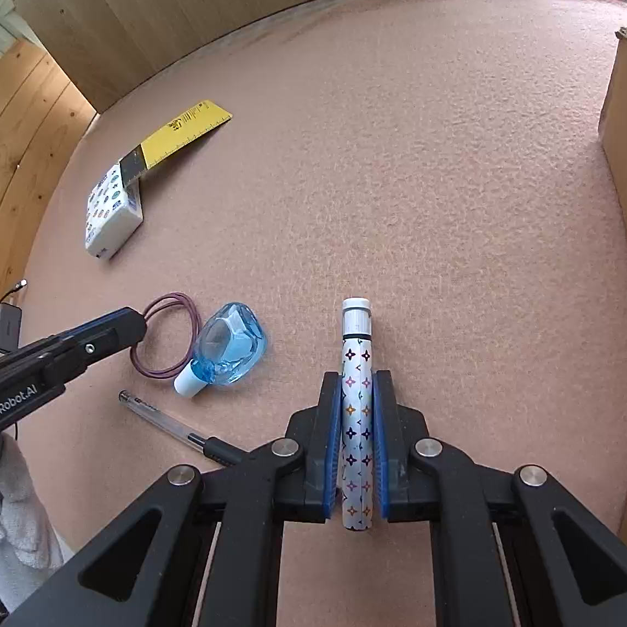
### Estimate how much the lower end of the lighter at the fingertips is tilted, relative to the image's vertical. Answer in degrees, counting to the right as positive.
-1

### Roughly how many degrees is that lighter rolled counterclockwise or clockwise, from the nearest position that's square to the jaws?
clockwise by 1°

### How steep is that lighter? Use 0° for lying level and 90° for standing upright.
0°

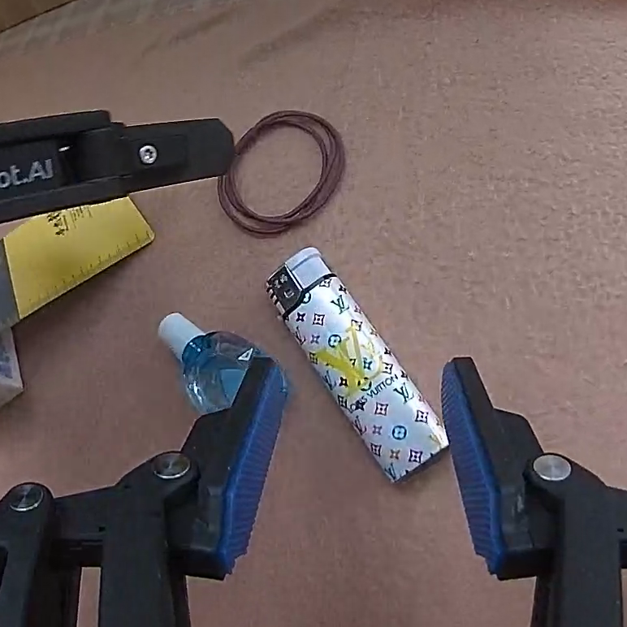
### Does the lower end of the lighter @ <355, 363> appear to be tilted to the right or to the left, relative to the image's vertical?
to the right

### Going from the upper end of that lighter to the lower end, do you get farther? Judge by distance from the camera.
no

